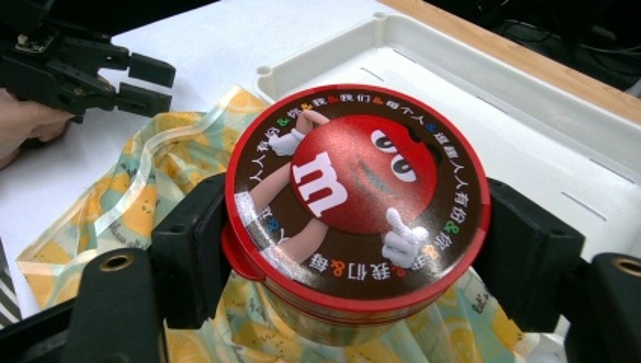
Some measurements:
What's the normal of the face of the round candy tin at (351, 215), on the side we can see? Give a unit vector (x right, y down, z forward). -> [0.02, -0.51, -0.86]
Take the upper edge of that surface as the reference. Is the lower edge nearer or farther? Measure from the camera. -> nearer
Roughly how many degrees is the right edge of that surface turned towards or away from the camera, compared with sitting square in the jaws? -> 1° away
